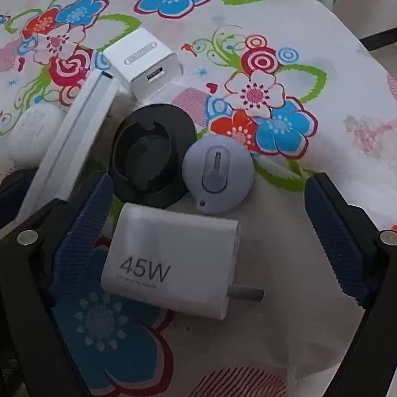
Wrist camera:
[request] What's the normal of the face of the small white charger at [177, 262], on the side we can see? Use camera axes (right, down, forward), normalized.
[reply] x=-0.17, y=-0.36, z=-0.92
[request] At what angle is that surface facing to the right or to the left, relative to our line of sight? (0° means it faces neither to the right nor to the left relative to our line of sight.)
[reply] to the left by 14°
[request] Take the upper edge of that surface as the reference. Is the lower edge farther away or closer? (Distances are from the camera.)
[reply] closer
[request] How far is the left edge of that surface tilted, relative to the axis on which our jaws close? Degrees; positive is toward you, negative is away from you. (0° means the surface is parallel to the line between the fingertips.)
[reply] -9
